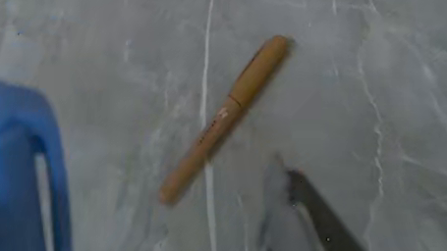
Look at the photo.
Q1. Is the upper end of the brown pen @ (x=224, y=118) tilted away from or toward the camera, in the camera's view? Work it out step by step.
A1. Ends: upper (x=284, y=36); lower (x=162, y=203)
Axis, lower to upper (right, down, forward): x=0.61, y=-0.74, z=0.27
Result: Away

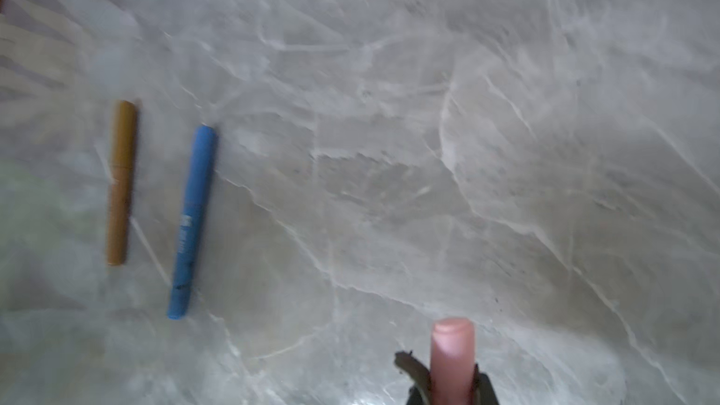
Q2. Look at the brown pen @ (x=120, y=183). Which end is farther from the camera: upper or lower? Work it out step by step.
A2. Ends: lower (x=114, y=265); upper (x=127, y=101)
Axis, upper to lower (right, down, forward): x=0.04, y=0.98, z=-0.21
Result: Upper

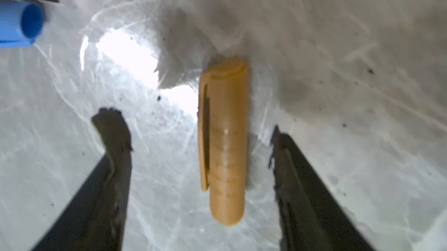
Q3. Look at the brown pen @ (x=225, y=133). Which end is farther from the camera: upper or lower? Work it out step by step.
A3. Ends: lower (x=226, y=225); upper (x=224, y=57)
Axis, upper to lower (right, down, forward): x=0.00, y=0.80, z=0.60
Result: Lower

